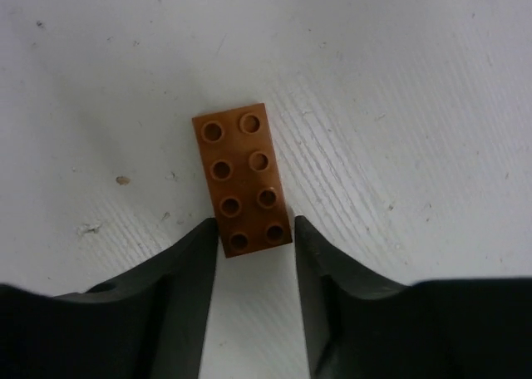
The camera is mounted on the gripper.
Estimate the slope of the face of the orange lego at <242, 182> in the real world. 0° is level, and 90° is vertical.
2°
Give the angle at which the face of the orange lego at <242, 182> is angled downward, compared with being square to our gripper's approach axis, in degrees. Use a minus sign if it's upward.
-43
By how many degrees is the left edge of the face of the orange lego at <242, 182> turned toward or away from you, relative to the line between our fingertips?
toward me by 6°
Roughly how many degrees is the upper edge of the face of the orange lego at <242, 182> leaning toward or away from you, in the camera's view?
toward me by 7°
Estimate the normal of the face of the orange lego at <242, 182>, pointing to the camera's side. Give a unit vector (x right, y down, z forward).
(0.10, 0.15, -0.98)
